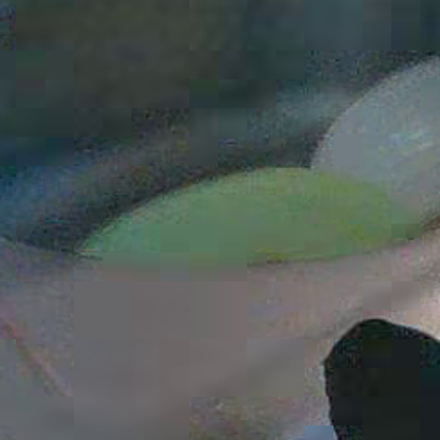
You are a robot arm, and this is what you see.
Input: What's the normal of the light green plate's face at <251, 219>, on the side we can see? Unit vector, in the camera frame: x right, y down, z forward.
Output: (0.06, -0.78, -0.62)
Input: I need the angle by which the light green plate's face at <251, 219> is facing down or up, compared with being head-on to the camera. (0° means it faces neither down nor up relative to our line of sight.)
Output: 52 deg up
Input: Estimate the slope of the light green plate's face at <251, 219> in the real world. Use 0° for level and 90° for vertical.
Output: 5 deg
